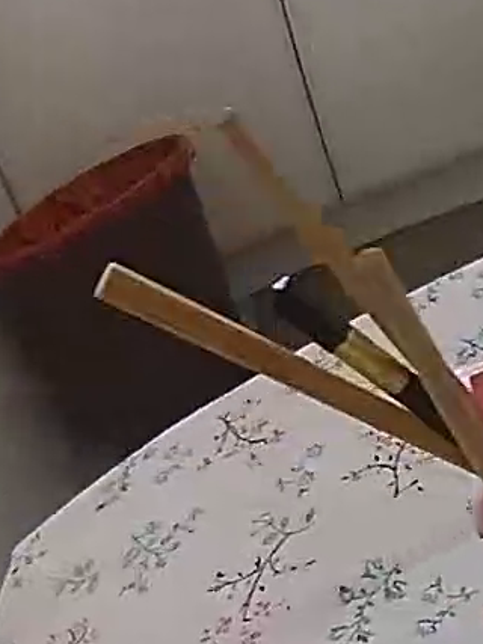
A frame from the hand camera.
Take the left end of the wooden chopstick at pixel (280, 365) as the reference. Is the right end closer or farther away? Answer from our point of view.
Farther away.
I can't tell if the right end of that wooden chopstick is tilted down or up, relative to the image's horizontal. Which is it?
Down.
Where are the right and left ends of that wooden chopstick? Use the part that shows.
(464, 455) and (100, 278)
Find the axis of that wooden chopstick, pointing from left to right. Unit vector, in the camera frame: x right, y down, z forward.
x=0.85, y=0.43, z=0.31
